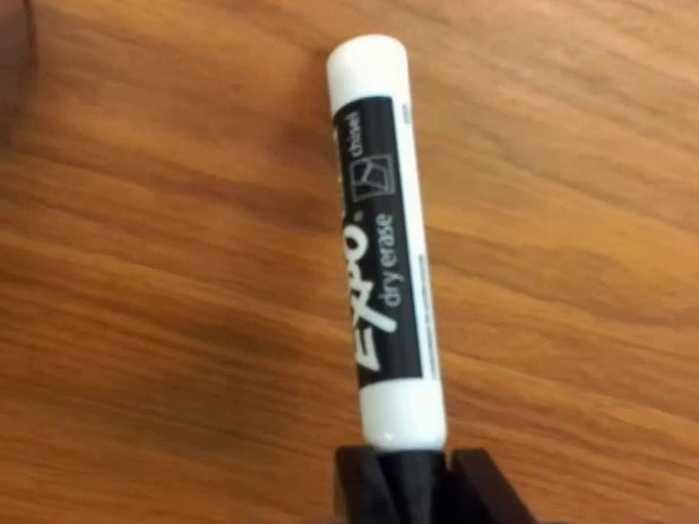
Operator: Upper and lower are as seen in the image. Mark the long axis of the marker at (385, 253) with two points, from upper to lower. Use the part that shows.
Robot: (366, 36) and (403, 452)
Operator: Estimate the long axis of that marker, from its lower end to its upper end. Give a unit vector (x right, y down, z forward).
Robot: (-0.08, -0.92, 0.37)
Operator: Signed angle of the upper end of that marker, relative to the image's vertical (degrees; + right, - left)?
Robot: -5
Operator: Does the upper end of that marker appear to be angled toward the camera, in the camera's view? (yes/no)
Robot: no
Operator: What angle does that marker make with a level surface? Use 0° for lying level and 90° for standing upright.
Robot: 35 degrees
